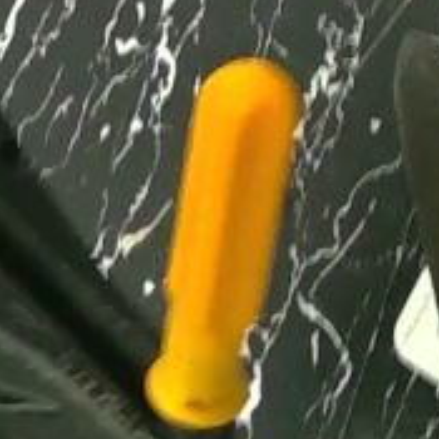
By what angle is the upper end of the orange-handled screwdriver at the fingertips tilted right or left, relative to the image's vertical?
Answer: Right by 10°.
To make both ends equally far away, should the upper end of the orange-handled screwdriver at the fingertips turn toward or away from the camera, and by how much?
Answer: Turn it away from the camera by 34°.
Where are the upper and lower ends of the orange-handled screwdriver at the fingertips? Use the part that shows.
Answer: (258,60) and (190,429)
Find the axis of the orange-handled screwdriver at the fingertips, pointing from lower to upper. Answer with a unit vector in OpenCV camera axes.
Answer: x=0.16, y=-0.83, z=-0.53
